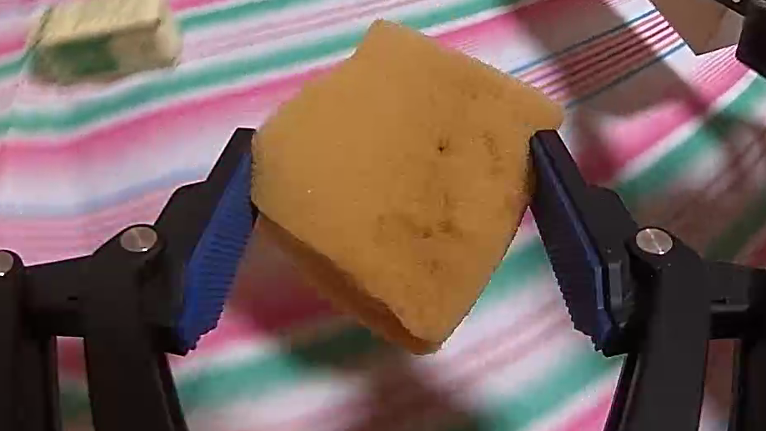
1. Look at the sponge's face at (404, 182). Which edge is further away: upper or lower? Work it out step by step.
Normal (right, down, forward): (0.07, -0.34, -0.94)
Result: The upper edge.
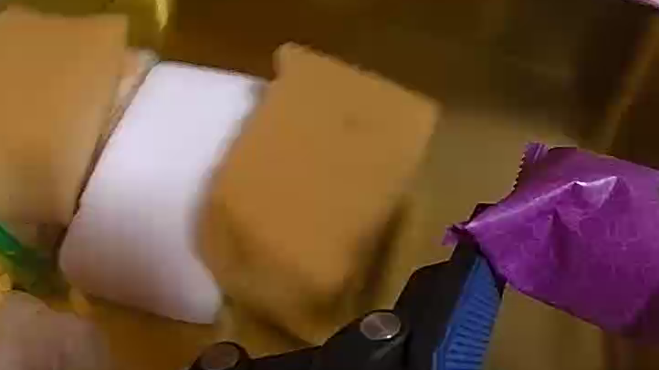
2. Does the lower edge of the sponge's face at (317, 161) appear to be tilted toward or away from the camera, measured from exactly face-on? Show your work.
Normal (right, down, forward): (0.21, -0.57, -0.80)
Result: Toward the camera.
